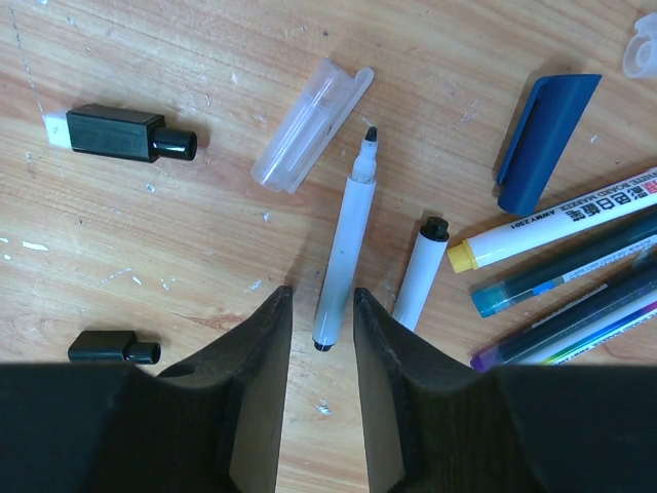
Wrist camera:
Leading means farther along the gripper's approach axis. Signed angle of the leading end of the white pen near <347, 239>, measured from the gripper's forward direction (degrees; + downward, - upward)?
-70
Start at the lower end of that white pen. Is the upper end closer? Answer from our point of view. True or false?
True
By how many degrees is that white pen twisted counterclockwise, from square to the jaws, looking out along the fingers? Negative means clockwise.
-11
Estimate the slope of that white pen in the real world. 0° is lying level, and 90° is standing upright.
1°
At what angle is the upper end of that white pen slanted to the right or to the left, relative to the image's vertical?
14° right
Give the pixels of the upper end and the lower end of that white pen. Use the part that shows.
<375, 127> and <320, 350>
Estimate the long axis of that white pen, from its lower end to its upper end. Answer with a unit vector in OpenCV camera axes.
x=0.19, y=-0.85, z=-0.49
